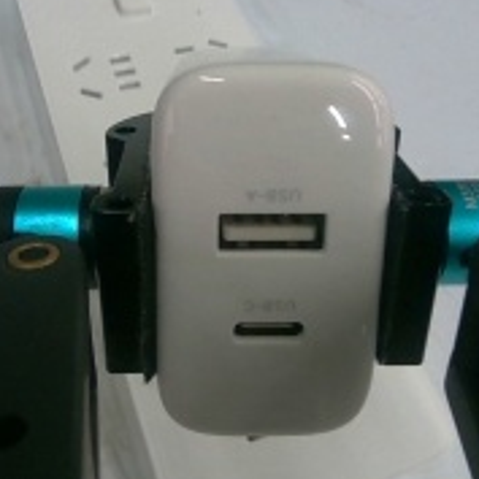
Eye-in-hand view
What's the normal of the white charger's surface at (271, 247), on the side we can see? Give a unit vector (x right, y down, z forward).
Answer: x=0.04, y=0.29, z=-0.96
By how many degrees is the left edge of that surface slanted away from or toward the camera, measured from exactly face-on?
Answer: toward the camera by 6°
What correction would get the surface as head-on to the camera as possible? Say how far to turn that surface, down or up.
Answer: turn it up by 18°
